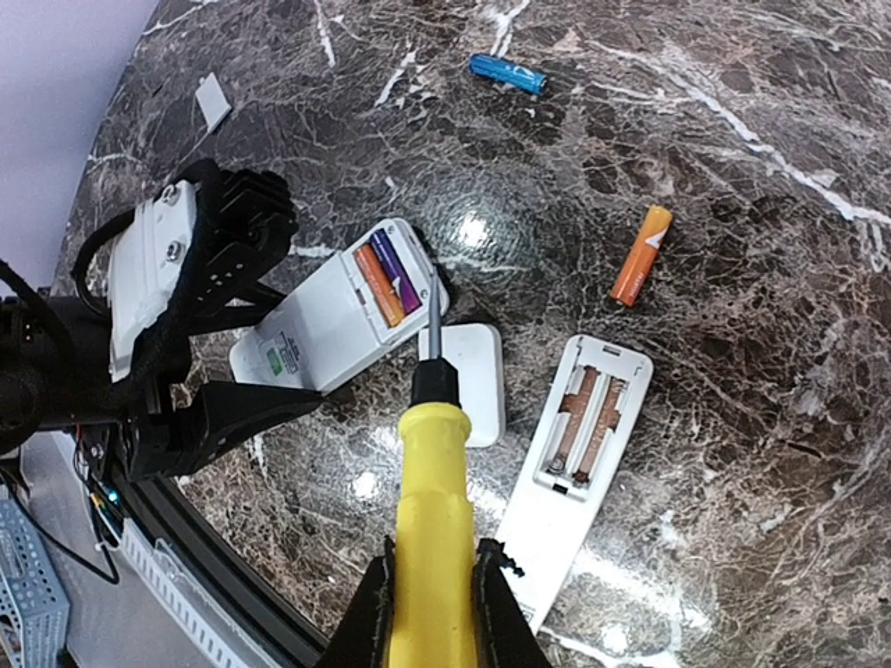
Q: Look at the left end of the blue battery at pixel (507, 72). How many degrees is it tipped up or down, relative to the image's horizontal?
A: Up by 19 deg.
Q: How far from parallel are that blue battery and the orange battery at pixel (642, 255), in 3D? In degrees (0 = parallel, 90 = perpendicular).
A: 86 deg.
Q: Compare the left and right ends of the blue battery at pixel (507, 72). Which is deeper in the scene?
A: Left.
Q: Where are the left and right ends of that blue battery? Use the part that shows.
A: (469, 60) and (544, 85)
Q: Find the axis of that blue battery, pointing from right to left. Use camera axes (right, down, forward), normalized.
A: (-0.75, -0.54, 0.39)
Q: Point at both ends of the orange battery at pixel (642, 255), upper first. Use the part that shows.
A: (664, 208) and (619, 302)
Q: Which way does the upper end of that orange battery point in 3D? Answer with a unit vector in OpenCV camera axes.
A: (0.44, -0.88, -0.17)
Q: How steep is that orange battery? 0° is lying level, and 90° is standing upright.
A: 1 deg.
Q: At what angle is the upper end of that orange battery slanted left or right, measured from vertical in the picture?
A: Right by 26 deg.
